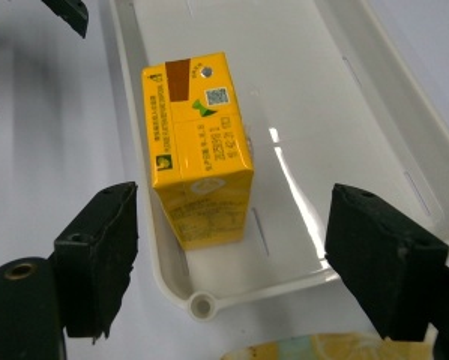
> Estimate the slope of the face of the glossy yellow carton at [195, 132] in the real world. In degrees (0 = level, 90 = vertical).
2°.
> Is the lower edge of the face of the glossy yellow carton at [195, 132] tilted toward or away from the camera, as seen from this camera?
Toward the camera.
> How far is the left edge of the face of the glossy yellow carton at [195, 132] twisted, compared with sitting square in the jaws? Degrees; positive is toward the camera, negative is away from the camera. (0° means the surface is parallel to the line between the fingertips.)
-4
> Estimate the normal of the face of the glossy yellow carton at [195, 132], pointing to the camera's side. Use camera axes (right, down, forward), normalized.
[0.00, -0.43, -0.90]
